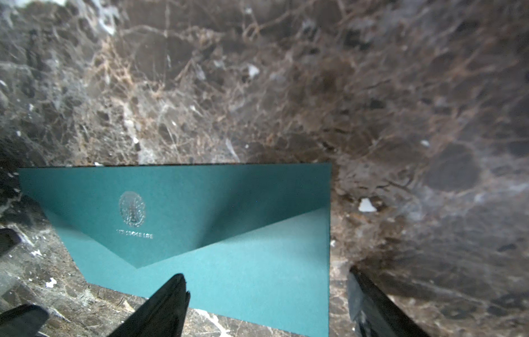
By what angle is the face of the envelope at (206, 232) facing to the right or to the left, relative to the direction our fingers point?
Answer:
left by 14°
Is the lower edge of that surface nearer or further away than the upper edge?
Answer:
further away
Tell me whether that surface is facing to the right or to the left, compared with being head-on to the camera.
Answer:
left
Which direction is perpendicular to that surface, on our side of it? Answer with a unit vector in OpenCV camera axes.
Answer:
(-0.27, 0.37, -0.89)
